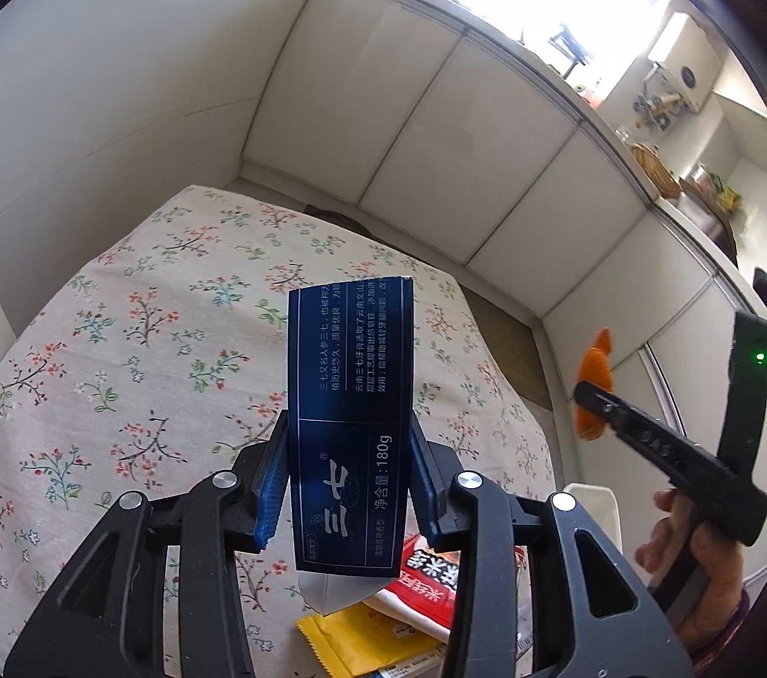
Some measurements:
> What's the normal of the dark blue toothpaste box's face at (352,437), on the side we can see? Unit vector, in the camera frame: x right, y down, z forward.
x=-0.06, y=-0.06, z=-1.00
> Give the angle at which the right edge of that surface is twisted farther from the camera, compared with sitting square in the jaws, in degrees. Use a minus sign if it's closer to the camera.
-10
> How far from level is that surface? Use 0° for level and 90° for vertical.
49 deg.
